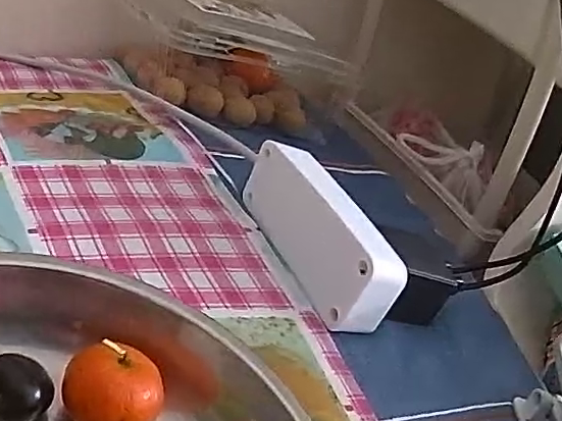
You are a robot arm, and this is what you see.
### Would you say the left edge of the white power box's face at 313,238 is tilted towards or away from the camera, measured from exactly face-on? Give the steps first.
Normal (right, down, forward): x=-0.75, y=-0.13, z=-0.65
Result: away from the camera

